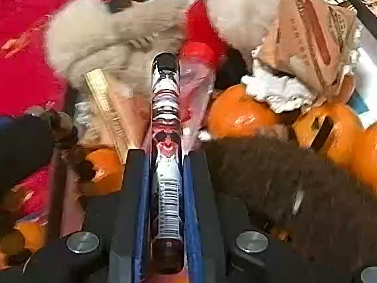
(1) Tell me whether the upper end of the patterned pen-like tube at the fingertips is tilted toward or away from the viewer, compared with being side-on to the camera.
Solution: Away from the viewer
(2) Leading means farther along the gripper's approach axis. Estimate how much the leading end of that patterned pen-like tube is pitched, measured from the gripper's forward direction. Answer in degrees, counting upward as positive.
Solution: 25
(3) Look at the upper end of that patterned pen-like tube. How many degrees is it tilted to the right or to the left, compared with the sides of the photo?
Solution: To the left by 2°
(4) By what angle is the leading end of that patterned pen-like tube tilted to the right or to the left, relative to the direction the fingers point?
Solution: To the left by 1°
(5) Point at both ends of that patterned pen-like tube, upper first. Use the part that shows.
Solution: <164, 52> and <170, 274>
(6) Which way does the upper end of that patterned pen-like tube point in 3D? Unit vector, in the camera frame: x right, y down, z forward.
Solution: x=-0.06, y=-0.79, z=0.61
